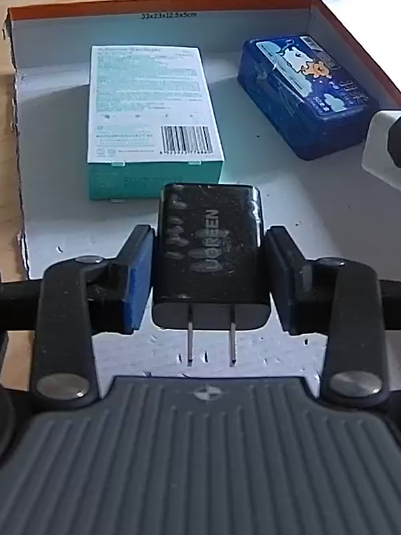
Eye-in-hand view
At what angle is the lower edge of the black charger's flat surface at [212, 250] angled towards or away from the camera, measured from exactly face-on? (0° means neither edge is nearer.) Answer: 32° towards
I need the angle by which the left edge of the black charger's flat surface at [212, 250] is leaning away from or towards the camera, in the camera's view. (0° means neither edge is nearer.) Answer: 1° towards
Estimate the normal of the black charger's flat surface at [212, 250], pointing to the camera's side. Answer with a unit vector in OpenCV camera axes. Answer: (0.00, -0.51, -0.86)
